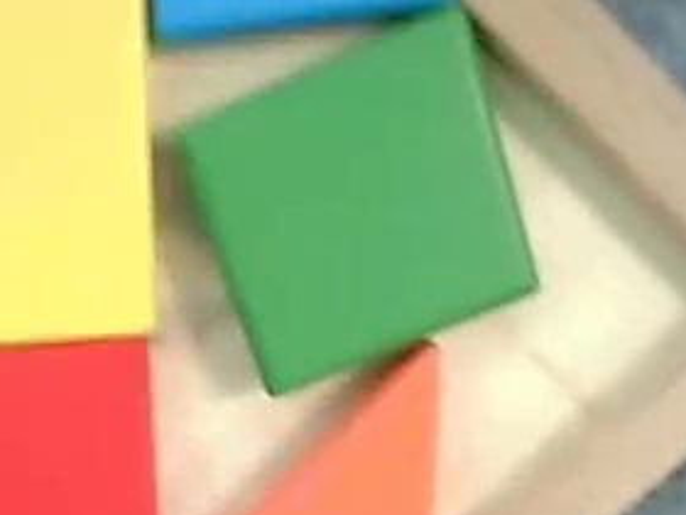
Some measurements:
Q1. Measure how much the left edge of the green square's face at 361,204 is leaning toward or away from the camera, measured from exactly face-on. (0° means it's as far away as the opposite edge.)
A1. Toward the camera by 7 degrees

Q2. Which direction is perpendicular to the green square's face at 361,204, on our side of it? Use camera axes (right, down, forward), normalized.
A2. x=0.10, y=0.03, z=-0.99

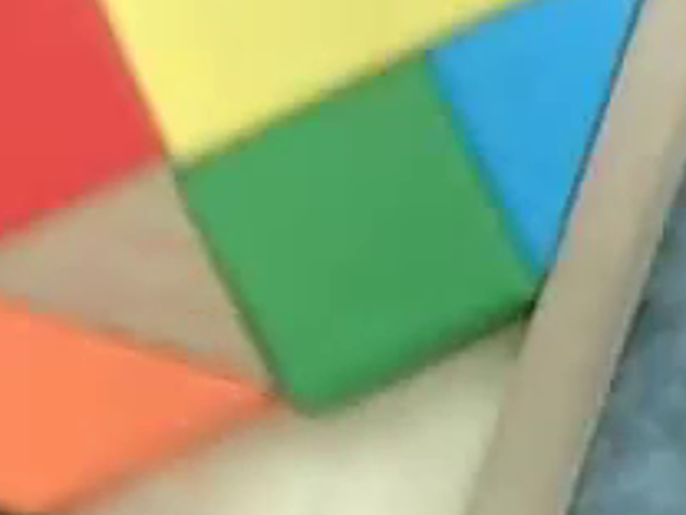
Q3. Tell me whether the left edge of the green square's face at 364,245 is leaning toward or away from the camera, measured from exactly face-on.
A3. Away from the camera

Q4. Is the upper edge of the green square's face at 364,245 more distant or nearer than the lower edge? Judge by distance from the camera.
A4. More distant

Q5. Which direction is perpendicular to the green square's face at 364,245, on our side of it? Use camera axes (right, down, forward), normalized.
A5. x=-0.41, y=-0.23, z=-0.88

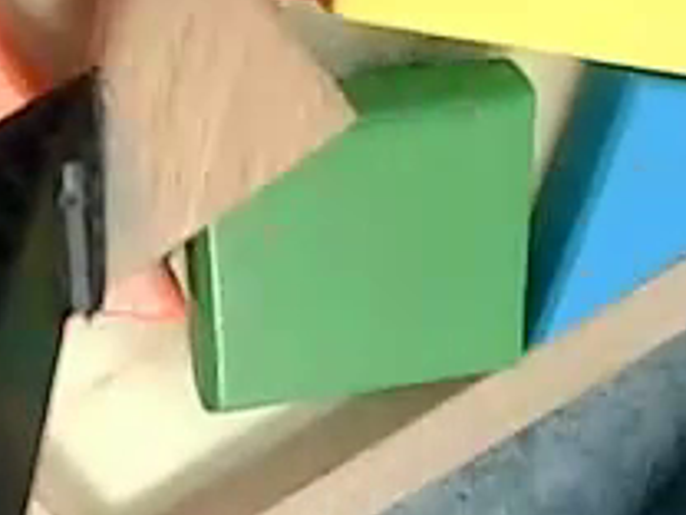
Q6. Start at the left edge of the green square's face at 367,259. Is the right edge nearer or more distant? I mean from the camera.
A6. More distant

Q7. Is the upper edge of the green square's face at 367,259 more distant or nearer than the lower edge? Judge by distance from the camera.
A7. Nearer

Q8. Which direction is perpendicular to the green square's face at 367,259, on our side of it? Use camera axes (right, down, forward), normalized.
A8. x=0.37, y=0.52, z=-0.77

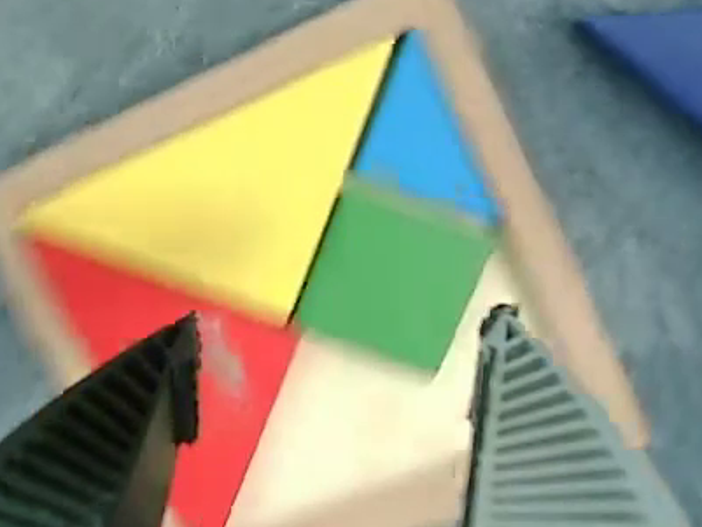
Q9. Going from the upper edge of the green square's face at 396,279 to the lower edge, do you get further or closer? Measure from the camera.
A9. Further

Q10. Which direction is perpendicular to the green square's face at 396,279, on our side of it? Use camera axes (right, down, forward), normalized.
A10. x=0.06, y=0.20, z=-0.98

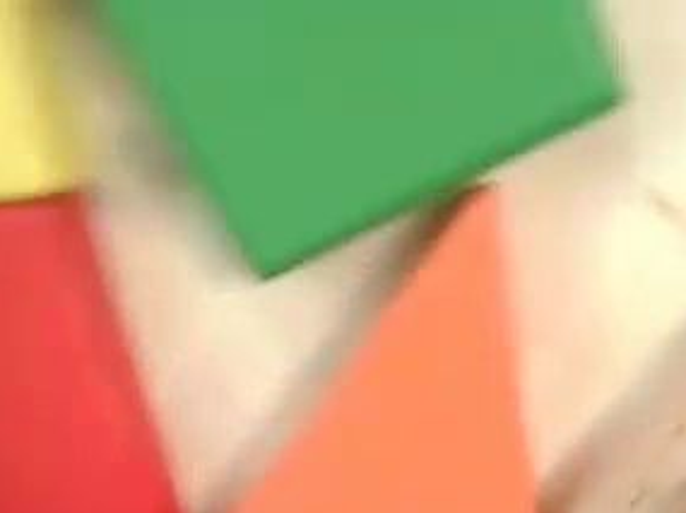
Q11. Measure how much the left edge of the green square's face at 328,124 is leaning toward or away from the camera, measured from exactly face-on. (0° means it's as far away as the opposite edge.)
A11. Away from the camera by 13 degrees

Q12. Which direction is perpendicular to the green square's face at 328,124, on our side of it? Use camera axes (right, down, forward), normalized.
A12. x=-0.22, y=0.17, z=-0.96

